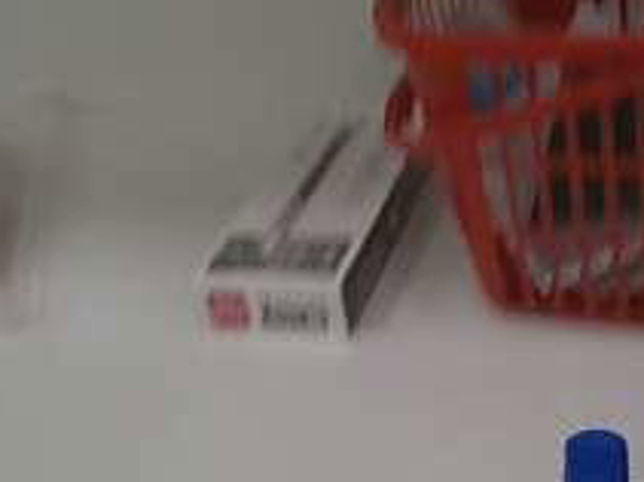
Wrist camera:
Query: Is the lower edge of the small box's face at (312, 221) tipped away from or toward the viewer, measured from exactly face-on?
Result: toward the viewer
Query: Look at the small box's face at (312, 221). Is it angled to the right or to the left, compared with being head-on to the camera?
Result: to the left
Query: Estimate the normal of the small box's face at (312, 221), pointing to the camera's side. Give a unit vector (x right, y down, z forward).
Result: (-0.16, -0.86, -0.49)
